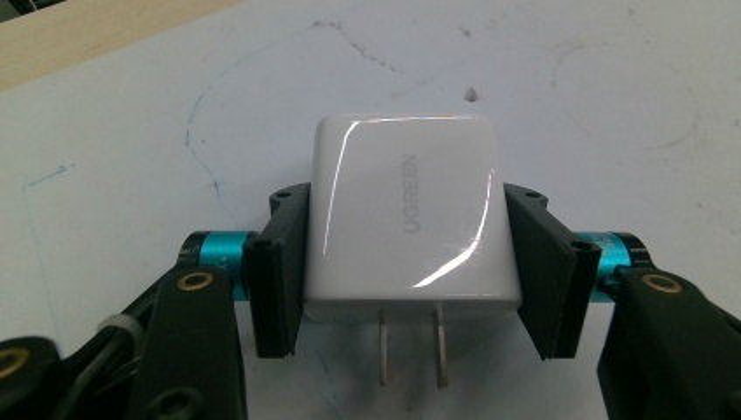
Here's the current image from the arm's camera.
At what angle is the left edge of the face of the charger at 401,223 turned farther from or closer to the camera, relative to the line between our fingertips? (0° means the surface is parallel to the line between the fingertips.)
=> farther by 1 degree
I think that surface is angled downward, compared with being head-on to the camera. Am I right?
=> no
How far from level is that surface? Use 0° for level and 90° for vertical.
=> 3 degrees
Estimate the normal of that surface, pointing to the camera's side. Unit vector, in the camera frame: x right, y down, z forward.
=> (-0.01, -0.39, -0.92)
